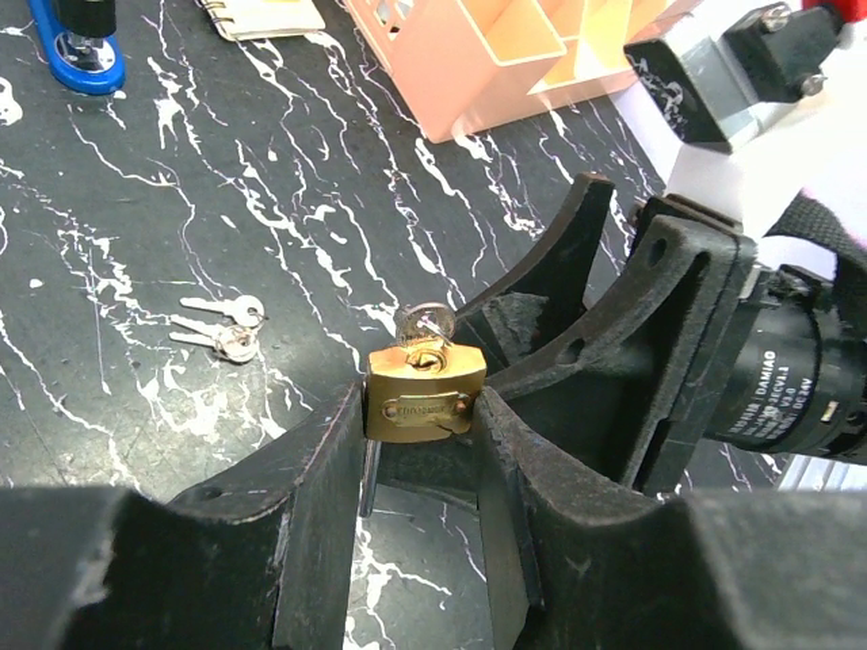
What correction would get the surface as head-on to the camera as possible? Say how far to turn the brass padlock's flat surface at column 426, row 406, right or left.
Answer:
turn it left by 13°
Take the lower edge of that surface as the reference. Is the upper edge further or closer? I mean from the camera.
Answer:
closer
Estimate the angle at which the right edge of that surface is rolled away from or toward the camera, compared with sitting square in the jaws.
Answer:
away by 10°
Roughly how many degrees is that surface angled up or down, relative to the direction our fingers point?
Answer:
up by 17°
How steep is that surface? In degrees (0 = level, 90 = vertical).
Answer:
55°
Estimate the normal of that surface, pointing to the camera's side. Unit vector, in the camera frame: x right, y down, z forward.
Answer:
(0.18, 0.53, -0.83)
